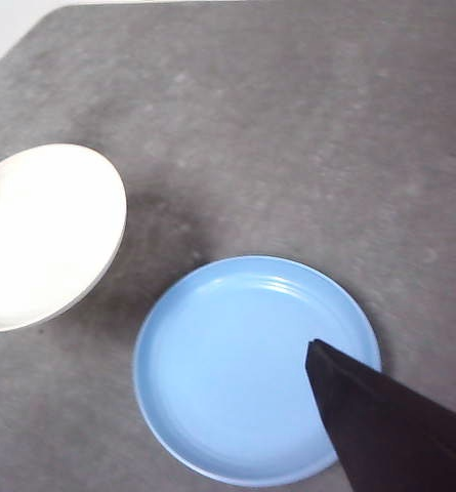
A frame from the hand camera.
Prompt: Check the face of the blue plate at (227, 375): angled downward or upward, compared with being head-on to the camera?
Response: Up

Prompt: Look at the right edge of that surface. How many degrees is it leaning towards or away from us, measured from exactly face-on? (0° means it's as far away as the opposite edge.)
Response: 8 degrees towards

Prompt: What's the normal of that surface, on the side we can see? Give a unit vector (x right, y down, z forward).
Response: [-0.13, -0.55, -0.82]

